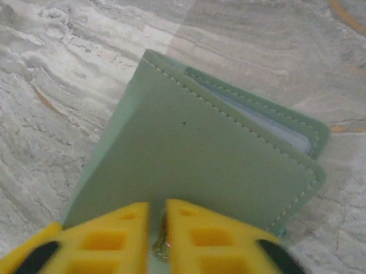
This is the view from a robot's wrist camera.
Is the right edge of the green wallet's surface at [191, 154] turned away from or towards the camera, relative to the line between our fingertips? Towards.
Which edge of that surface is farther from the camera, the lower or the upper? Lower.
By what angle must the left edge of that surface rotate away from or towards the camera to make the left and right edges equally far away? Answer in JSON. {"turn": "towards", "degrees": 8}
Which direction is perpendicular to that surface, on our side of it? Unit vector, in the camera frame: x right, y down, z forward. x=-0.16, y=0.24, z=-0.96
